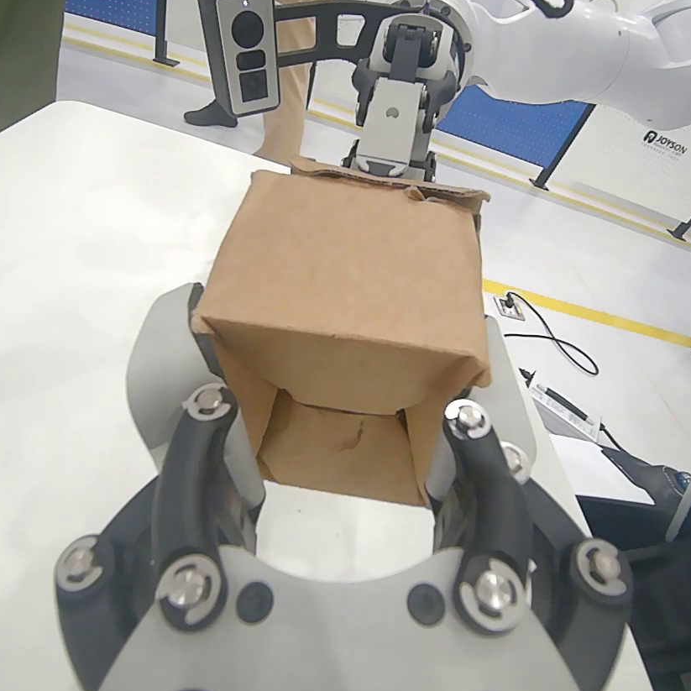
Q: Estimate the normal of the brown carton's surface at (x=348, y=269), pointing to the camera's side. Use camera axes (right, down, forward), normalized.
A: (0.03, -0.44, -0.90)
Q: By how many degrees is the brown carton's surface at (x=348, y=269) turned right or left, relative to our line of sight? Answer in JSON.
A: {"direction": "right", "degrees": 3}
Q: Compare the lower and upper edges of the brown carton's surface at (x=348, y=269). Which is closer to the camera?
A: lower
